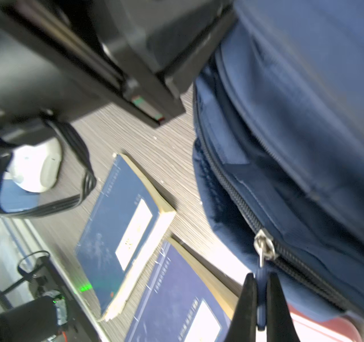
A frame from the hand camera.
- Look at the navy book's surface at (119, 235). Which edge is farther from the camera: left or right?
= Left.
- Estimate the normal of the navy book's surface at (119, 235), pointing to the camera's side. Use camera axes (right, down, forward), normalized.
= [-0.76, -0.08, -0.65]
